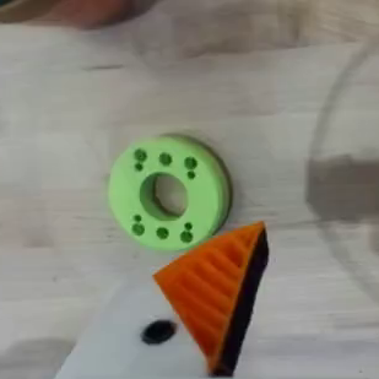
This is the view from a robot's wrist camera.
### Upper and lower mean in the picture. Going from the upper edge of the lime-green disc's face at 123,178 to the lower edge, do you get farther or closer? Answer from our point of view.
Farther.

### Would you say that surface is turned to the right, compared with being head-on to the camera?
No.

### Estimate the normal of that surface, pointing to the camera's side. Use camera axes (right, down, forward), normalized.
x=-0.41, y=0.18, z=-0.90

